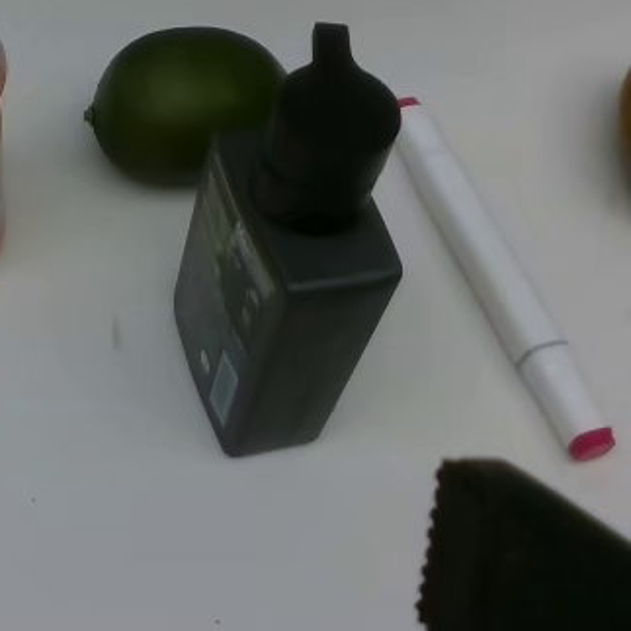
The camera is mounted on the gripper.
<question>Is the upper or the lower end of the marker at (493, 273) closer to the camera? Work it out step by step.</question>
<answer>Ends: upper (397, 102); lower (596, 457)
Axis, lower to upper (right, down, forward): x=-0.35, y=-0.83, z=0.43
Result: the lower end</answer>
